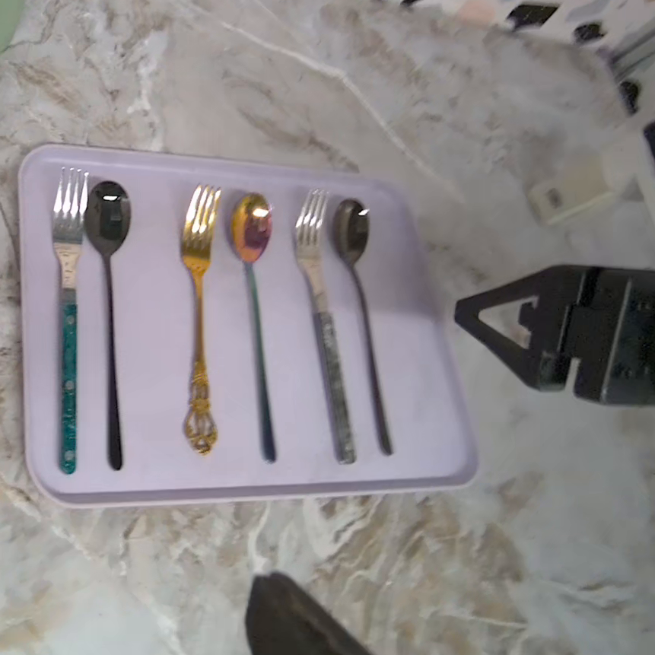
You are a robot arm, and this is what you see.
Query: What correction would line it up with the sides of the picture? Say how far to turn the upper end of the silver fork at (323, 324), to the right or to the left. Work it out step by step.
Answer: Ends: upper (299, 193); lower (348, 463)
Result: turn it right by 10 deg
